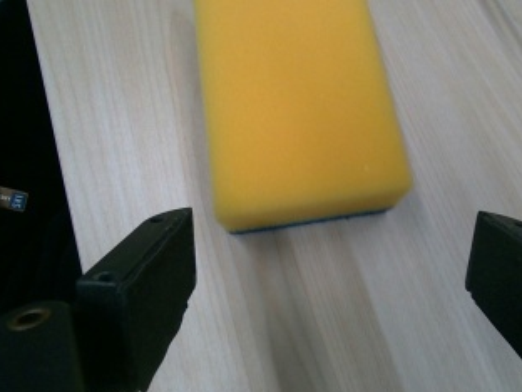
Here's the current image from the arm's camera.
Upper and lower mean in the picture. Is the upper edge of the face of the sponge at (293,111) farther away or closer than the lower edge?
Farther away.

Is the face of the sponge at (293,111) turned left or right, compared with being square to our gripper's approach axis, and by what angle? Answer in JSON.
{"direction": "right", "degrees": 1}

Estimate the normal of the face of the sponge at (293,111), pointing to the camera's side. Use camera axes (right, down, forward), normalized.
(-0.08, -0.24, -0.97)

